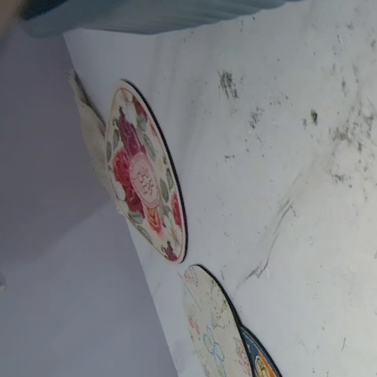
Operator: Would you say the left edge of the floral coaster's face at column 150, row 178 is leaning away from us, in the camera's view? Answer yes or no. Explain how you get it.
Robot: Normal (right, down, forward): (-0.94, 0.16, -0.31)
Result: Yes
